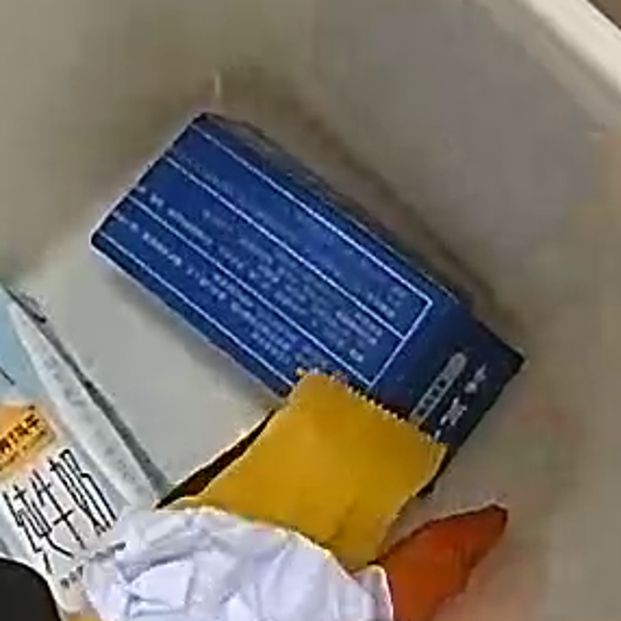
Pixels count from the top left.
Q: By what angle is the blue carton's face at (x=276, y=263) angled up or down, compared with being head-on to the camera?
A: 7° up.
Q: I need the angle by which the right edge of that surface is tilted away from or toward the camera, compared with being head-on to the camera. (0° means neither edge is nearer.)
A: 11° toward.
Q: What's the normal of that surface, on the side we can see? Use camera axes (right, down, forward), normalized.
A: (-0.16, -0.08, -0.98)
